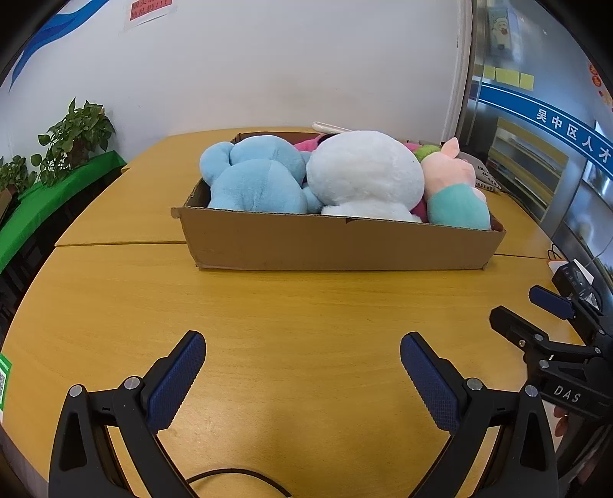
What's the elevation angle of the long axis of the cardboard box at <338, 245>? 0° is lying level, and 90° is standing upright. 1°.
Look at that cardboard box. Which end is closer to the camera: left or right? The left end.
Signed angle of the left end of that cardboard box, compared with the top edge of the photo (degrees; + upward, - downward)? 2
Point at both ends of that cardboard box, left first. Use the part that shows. <169, 243> and <505, 254>
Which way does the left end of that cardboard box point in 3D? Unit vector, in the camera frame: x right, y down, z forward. [-0.99, -0.02, -0.11]
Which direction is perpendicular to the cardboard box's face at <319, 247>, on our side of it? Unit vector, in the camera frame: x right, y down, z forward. [0.05, 0.74, -0.67]
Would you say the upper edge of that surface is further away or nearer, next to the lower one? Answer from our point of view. Nearer.
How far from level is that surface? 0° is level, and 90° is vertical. 84°.
